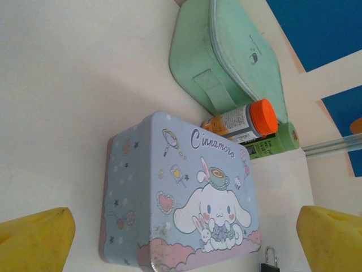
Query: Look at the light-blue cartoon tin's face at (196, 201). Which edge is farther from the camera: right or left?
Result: right
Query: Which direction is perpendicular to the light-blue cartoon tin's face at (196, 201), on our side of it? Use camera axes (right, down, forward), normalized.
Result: [0.73, -0.26, -0.64]
